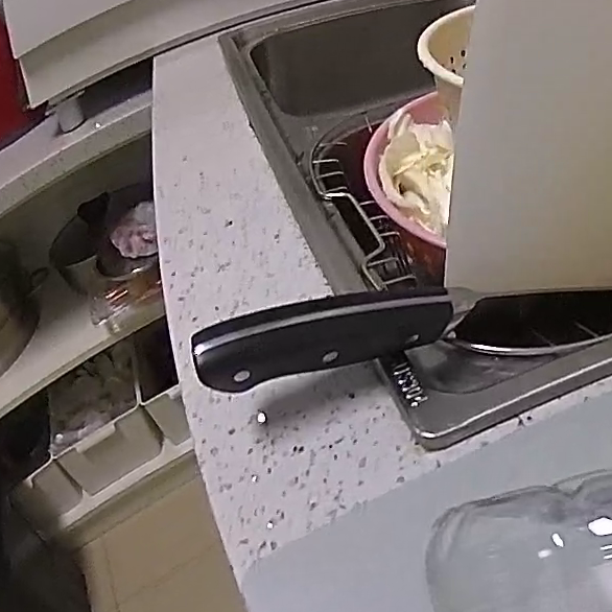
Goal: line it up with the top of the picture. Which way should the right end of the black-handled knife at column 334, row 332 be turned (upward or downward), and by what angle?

Turn it downward by 13 degrees.

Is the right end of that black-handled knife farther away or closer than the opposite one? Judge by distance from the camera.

Farther away.

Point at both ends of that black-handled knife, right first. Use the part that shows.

column 477, row 305 and column 194, row 370

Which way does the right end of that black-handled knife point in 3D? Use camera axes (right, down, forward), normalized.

(0.95, -0.16, 0.25)

